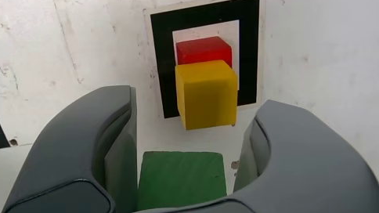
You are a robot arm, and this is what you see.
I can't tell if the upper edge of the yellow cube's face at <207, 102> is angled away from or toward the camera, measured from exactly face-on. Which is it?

toward

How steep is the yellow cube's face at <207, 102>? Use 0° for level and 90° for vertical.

0°

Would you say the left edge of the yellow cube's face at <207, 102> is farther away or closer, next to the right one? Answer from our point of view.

closer

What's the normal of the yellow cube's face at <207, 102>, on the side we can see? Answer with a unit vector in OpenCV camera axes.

(0.20, 0.43, -0.88)

